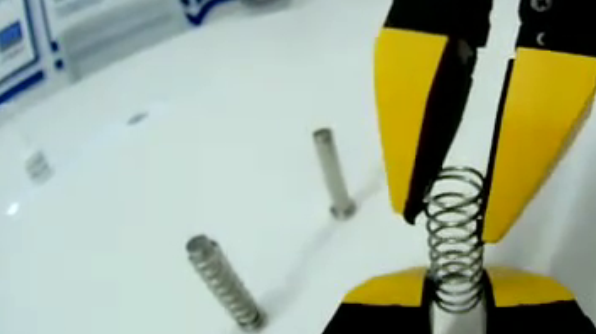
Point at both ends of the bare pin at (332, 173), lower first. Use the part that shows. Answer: (345, 218) and (321, 128)
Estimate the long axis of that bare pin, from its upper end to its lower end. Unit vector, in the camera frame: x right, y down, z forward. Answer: x=0.25, y=0.81, z=0.53
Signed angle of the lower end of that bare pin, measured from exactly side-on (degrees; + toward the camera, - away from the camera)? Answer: -35
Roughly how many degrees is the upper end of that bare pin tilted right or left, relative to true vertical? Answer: 0°
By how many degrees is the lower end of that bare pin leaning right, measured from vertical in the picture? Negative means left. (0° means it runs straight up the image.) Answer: 15
